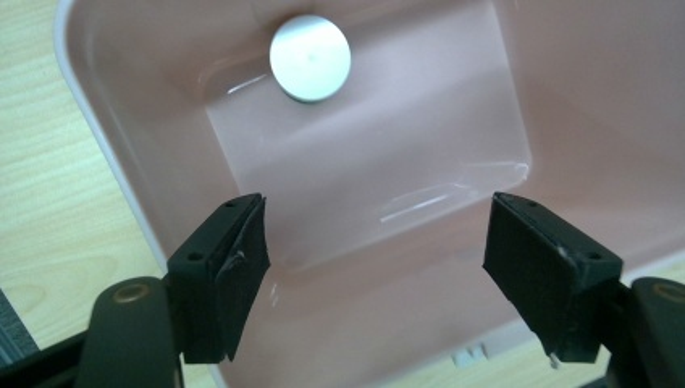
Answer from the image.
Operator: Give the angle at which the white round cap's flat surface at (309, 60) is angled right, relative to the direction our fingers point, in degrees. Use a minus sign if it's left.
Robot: 6
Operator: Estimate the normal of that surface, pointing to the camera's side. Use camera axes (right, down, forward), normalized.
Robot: x=0.10, y=0.22, z=-0.97
